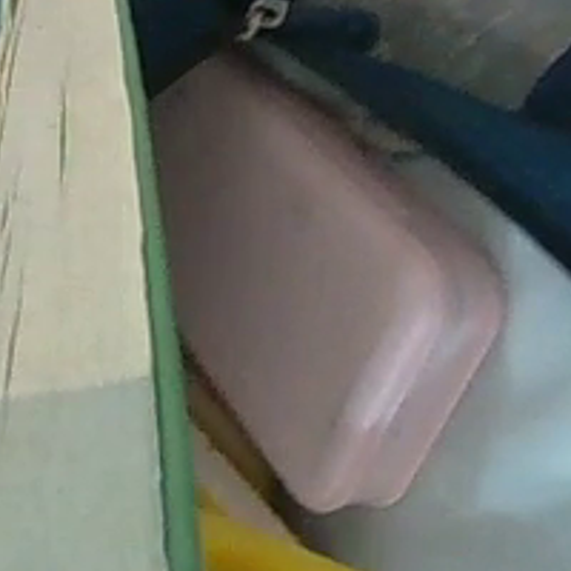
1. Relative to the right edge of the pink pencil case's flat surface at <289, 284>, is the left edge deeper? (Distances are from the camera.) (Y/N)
Y
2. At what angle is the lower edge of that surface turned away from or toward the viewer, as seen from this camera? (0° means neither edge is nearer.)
11 degrees toward the viewer
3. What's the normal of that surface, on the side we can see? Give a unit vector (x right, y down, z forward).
[-0.71, -0.13, -0.69]
